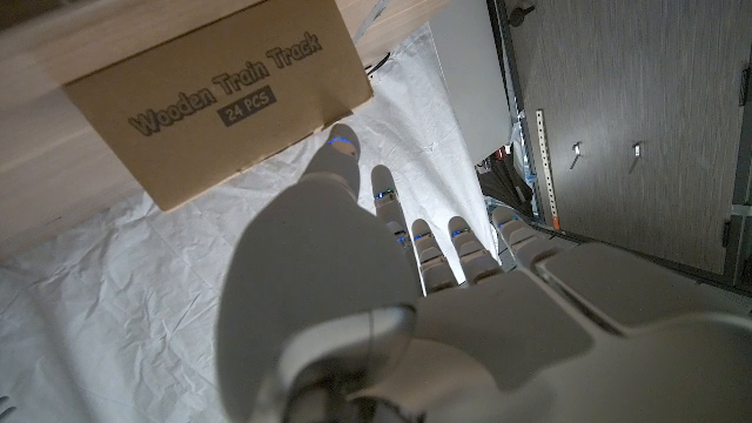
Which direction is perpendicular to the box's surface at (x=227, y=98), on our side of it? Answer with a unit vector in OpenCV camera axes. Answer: (0.35, 0.20, -0.91)
